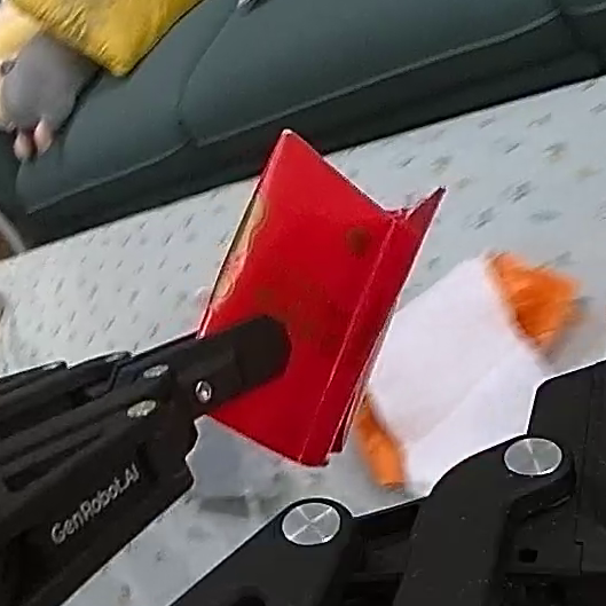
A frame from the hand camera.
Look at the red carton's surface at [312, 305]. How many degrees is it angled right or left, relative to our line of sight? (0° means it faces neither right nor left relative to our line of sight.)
Right by 5 deg
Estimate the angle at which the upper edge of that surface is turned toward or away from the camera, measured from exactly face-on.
Toward by 1 deg
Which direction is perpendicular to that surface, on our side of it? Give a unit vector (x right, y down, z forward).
[0.07, 0.01, -1.00]
